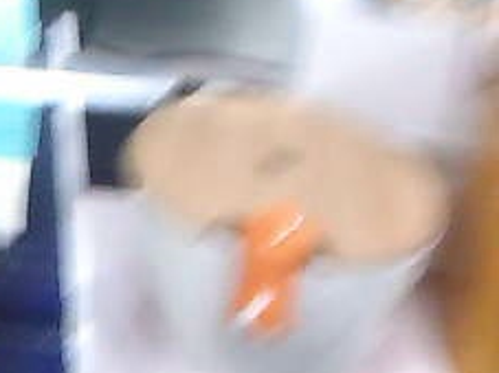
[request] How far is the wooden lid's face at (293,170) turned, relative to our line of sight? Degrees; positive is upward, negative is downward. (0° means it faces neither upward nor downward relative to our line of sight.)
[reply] 56
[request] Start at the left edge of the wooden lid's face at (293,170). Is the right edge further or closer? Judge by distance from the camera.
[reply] further
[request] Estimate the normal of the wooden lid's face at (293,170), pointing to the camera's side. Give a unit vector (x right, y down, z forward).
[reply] x=0.17, y=-0.80, z=-0.57
